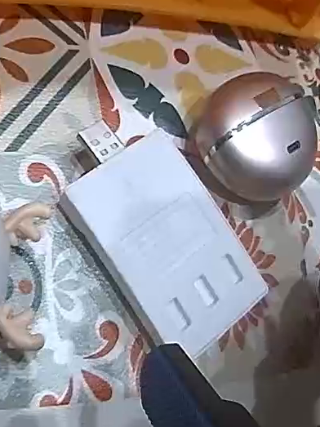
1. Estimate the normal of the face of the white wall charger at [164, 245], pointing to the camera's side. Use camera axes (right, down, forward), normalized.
[0.40, -0.26, -0.88]
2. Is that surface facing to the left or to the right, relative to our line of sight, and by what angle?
right by 25°
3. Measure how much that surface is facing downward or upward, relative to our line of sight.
up by 13°
